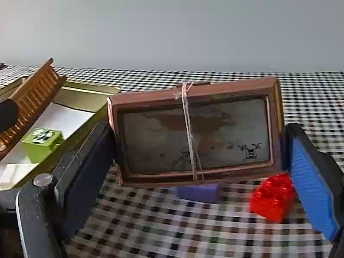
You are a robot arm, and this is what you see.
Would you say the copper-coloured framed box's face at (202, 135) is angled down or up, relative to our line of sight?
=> Down
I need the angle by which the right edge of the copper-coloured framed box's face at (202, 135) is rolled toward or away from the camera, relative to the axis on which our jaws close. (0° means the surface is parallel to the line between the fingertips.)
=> Toward by 5 degrees
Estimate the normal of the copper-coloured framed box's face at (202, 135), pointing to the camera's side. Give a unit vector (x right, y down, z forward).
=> x=-0.17, y=0.20, z=-0.97
